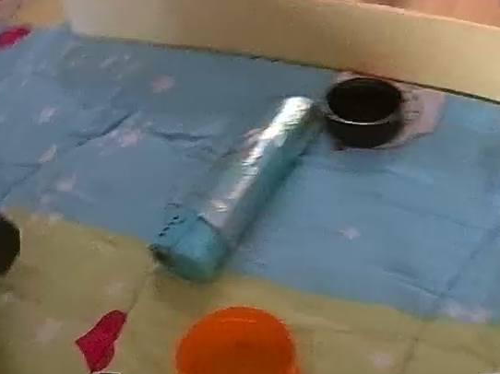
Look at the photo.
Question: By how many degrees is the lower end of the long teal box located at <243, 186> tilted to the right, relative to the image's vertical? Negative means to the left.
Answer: -38

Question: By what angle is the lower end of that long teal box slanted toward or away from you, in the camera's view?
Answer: 37° toward

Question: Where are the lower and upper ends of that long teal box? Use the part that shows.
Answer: <174, 276> and <313, 98>

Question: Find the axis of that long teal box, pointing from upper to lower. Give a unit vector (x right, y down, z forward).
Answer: (-0.50, 0.64, -0.58)

